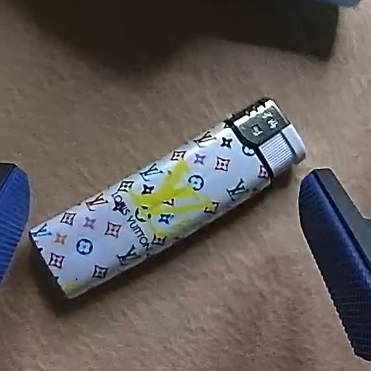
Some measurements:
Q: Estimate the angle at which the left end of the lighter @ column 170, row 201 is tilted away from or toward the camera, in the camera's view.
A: toward by 8°
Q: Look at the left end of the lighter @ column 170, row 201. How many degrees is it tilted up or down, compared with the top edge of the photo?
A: down by 30°
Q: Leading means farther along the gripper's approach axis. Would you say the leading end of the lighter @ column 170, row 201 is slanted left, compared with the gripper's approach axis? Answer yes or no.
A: no
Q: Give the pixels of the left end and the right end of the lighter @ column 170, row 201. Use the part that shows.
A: column 43, row 269 and column 293, row 124
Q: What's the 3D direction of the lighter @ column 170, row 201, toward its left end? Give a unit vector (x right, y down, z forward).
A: [-0.85, 0.50, -0.17]
